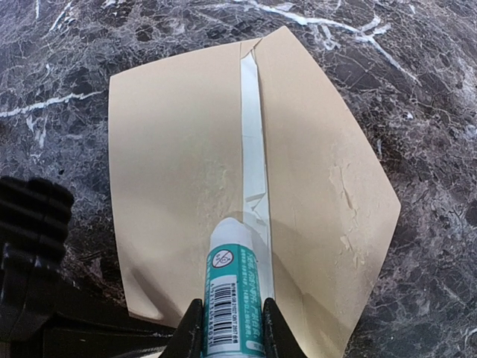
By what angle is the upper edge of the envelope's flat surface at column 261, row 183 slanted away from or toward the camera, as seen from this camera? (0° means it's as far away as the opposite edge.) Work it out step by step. Normal (right, down, forward): (-0.14, -0.10, -0.98)
Result: Away from the camera by 5 degrees
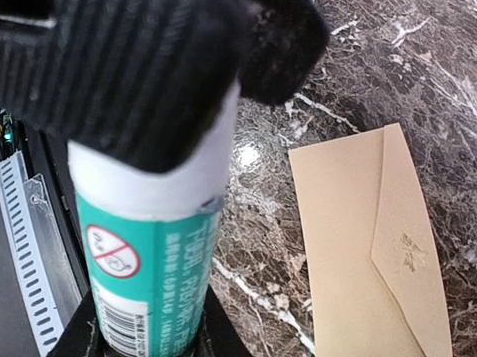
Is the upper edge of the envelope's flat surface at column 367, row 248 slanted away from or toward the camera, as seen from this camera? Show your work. Normal (right, down, forward): (-0.17, -0.36, -0.92)
Result: Away from the camera
